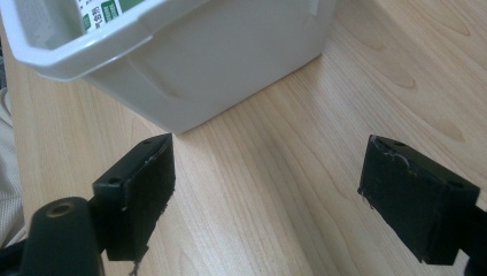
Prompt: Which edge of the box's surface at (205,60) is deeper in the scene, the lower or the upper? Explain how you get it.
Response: Normal (right, down, forward): (0.48, 0.83, -0.28)
Result: The lower edge

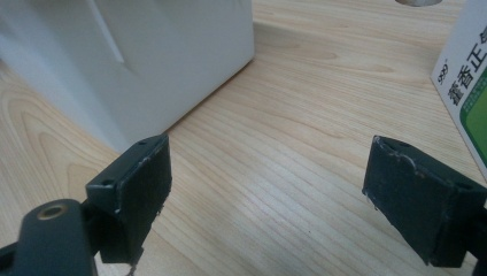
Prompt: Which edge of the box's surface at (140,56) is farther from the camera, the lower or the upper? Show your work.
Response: Normal (right, down, forward): (0.79, 0.41, -0.45)
Result: The lower edge

